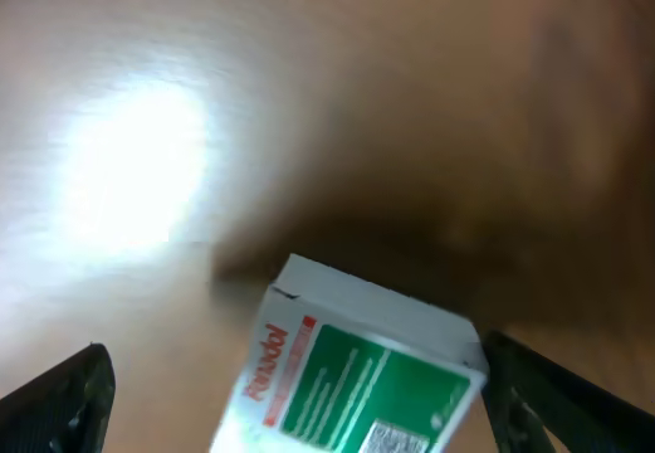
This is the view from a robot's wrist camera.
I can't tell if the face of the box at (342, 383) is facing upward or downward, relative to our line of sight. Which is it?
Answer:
Downward
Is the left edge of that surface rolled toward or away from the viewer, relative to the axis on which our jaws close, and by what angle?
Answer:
Away from the viewer by 8°
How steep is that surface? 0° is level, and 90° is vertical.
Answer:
7°
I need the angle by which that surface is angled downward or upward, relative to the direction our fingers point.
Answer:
Upward by 11°
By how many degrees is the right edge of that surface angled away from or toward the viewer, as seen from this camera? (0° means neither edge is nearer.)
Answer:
Toward the viewer by 1°
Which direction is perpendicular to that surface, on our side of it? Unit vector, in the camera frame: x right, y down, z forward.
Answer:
x=-0.04, y=0.23, z=-0.97
